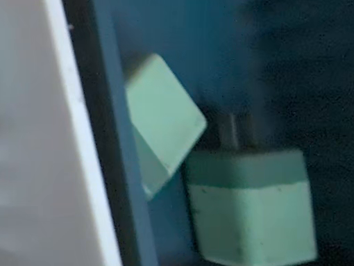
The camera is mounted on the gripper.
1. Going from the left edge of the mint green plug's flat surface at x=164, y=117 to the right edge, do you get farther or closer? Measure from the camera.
farther
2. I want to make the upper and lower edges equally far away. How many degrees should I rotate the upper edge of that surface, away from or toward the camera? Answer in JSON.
{"turn": "toward", "degrees": 7}
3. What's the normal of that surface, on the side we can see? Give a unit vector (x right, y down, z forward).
x=0.77, y=-0.06, z=-0.63
